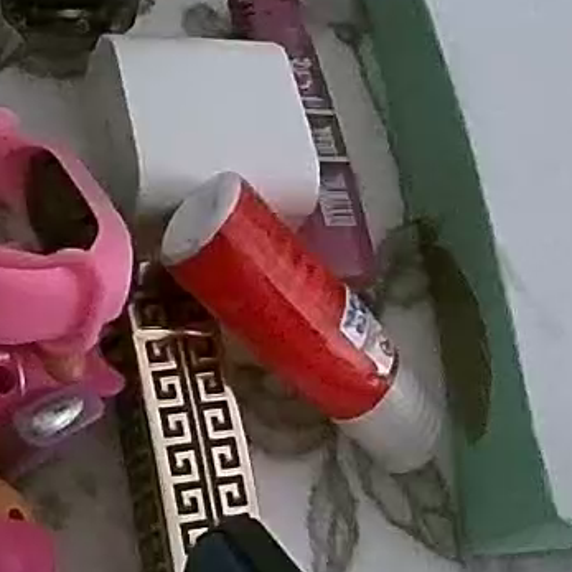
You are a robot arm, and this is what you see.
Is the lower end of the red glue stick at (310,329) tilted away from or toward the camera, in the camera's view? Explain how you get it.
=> Ends: lower (429,462); upper (186,200)
Axis, upper to lower (right, down, forward): [0.63, 0.63, 0.46]
Result: Away from the camera.
